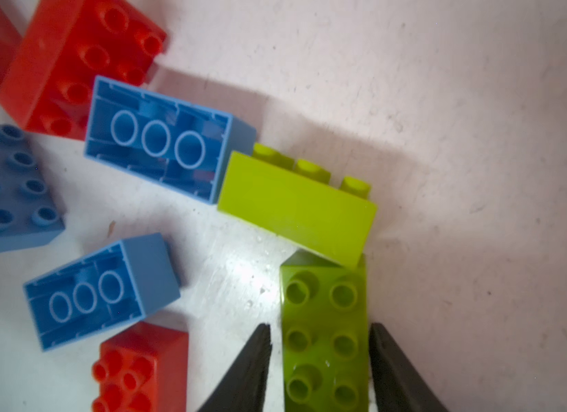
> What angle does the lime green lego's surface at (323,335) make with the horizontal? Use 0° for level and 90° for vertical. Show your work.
Normal (right, down, forward): (-0.24, 0.08, -0.97)
Up: (-0.35, 0.05, -0.93)
Result: 7°.
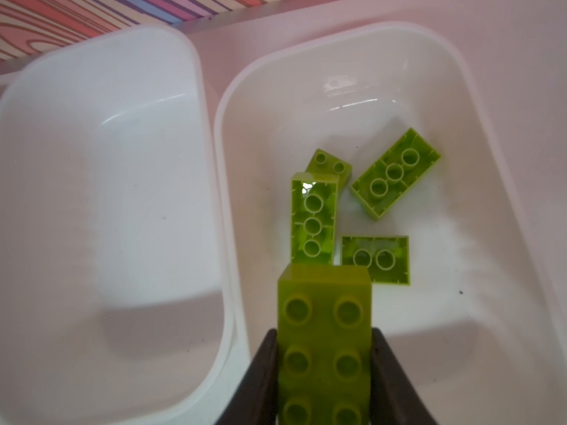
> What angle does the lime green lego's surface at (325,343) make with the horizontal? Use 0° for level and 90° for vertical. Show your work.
Normal (right, down, forward): (-0.18, -0.08, -0.98)
Up: (-0.23, -0.16, -0.96)
Result: 5°.
